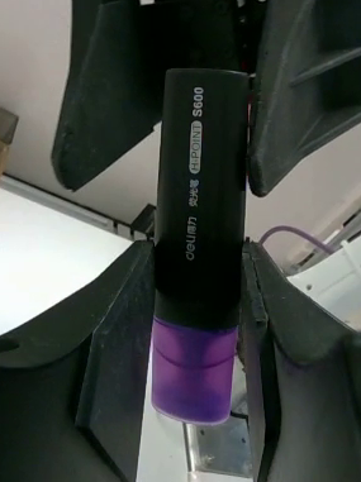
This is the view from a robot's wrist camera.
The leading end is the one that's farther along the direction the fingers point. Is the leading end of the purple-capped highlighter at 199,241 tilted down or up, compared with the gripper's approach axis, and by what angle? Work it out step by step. Ends: upper 208,69; lower 190,423
Axis, lower to upper (right, down, forward): (0.04, -0.98, -0.21)
Fingers: (0.03, -0.82, 0.56)
Result: 46 degrees up
